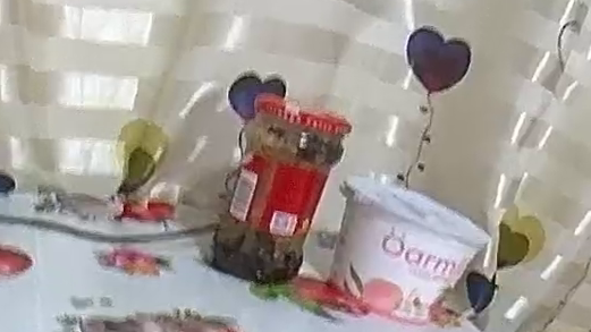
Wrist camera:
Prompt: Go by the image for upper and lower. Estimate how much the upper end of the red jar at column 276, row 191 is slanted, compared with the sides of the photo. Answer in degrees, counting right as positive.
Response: 17

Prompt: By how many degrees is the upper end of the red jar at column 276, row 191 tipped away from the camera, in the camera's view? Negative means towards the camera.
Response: -14

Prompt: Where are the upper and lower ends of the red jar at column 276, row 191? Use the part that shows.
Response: column 304, row 103 and column 249, row 281

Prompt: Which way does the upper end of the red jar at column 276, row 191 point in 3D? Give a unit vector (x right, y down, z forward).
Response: x=0.29, y=-0.94, z=-0.19

